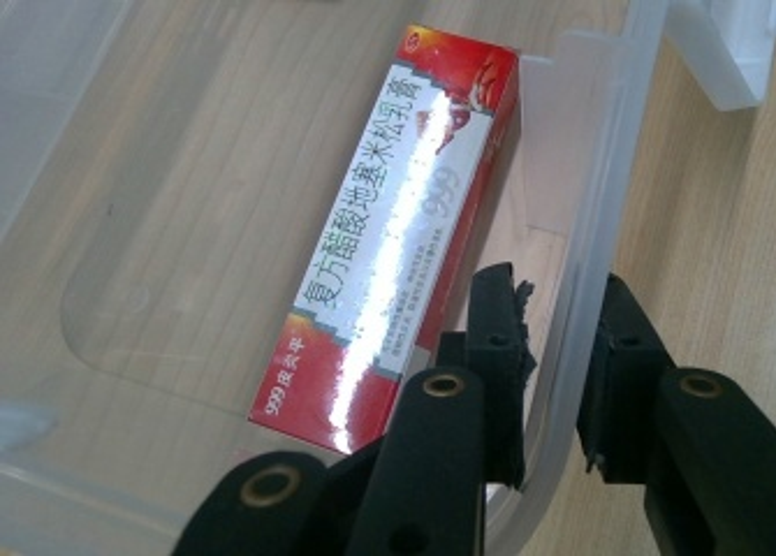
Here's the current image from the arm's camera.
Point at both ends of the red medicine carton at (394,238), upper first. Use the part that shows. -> (473,30) and (316,445)
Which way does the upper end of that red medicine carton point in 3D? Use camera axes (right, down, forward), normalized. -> (0.34, -0.93, 0.14)
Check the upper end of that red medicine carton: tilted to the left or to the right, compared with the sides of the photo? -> right
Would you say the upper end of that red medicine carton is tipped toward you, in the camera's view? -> no
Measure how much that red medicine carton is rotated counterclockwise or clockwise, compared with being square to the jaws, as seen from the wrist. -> CW by 20 deg
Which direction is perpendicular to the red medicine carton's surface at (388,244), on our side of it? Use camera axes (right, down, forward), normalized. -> (-0.26, -0.23, -0.94)
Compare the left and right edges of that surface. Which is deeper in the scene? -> left
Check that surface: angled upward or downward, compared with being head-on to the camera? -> up
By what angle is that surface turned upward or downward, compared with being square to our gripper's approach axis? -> up by 31 deg
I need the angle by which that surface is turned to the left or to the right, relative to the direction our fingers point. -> left by 4 deg
